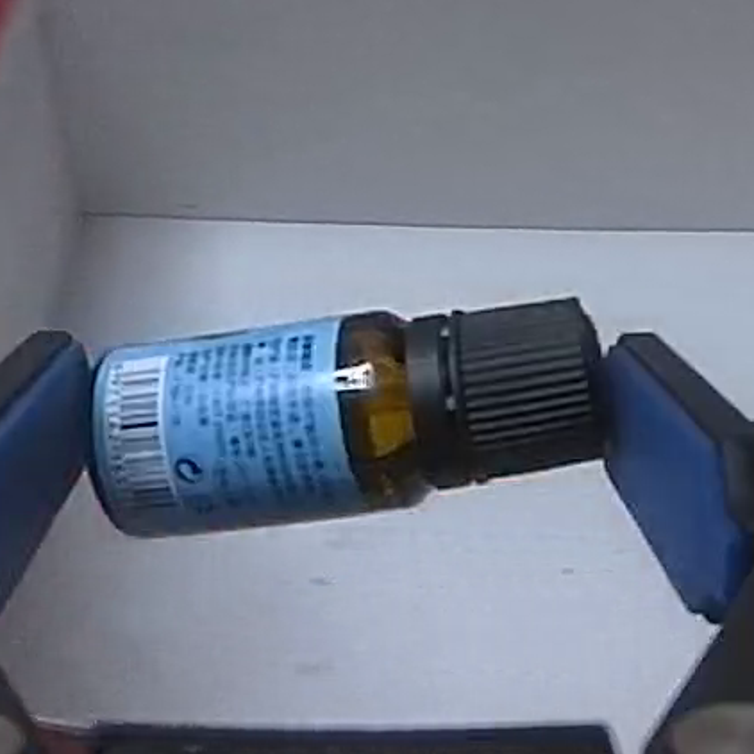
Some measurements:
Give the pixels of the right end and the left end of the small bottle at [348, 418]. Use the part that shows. [603, 372] and [91, 455]
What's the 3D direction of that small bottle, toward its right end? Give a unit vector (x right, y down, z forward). x=0.98, y=-0.17, z=-0.08
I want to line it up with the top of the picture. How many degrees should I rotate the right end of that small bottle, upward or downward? Turn it 9 deg down
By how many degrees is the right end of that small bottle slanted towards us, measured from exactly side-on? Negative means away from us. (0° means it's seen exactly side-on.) 6
